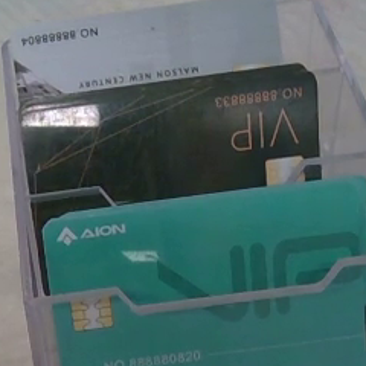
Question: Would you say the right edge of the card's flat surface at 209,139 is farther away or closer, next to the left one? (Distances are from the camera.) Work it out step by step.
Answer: Normal (right, down, forward): [0.15, -0.10, -0.98]
Result: Farther away.

